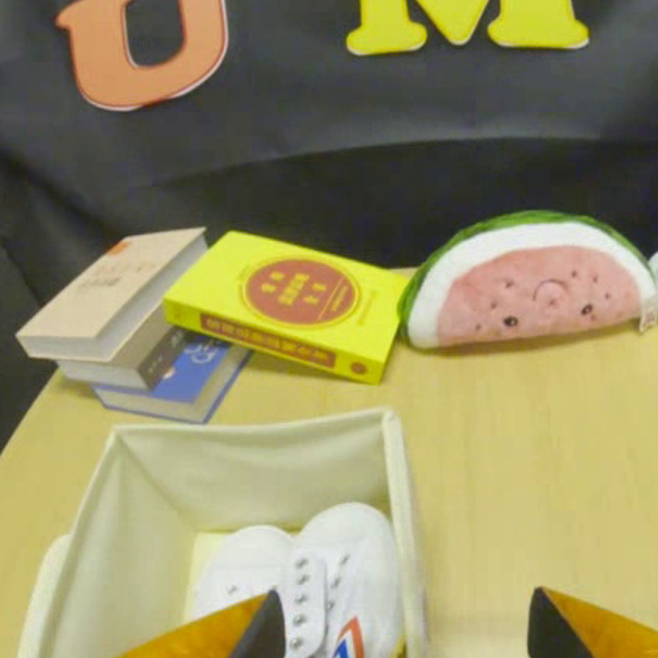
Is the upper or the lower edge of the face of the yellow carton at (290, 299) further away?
upper

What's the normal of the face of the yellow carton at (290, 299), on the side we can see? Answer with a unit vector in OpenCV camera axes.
[0.10, -0.71, -0.70]

